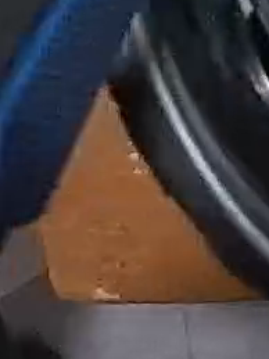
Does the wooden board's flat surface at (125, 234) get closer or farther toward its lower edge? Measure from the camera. farther
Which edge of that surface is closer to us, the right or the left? right
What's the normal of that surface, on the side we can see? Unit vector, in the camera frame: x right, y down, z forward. x=-0.18, y=0.14, z=-0.97
